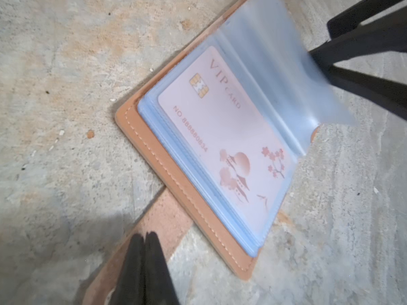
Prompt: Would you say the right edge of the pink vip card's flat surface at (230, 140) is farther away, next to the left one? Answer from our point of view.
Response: Yep.

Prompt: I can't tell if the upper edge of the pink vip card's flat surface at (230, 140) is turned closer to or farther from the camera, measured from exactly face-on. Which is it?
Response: Farther.

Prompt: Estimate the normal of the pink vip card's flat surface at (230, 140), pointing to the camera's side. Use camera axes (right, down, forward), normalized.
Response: x=0.63, y=-0.09, z=-0.77

